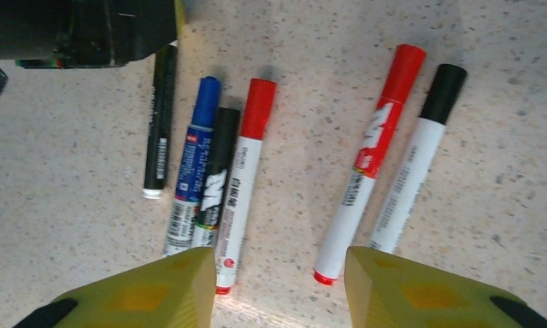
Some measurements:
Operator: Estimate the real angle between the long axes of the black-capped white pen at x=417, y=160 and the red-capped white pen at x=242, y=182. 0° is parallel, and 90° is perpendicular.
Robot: 8 degrees
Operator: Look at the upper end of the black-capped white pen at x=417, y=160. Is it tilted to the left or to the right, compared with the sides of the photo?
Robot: right
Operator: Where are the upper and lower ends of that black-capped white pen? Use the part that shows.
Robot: x=454, y=65 and x=380, y=251
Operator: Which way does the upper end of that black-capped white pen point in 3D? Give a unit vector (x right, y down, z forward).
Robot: (0.34, -0.93, -0.16)
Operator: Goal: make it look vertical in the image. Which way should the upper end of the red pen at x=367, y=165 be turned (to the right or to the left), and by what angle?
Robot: turn it left by 21 degrees
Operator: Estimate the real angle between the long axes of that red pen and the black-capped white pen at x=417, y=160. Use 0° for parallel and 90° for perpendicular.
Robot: 1 degree
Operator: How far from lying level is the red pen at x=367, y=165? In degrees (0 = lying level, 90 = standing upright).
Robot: 0 degrees
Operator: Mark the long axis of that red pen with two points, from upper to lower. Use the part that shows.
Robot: x=412, y=45 and x=321, y=283
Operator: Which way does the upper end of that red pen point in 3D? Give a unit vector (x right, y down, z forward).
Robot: (0.33, -0.93, -0.17)
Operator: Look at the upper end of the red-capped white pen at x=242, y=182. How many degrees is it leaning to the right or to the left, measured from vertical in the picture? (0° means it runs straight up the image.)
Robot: right by 12 degrees
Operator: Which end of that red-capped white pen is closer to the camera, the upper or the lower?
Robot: upper
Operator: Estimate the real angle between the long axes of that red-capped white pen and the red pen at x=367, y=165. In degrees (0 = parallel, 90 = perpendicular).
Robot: 8 degrees
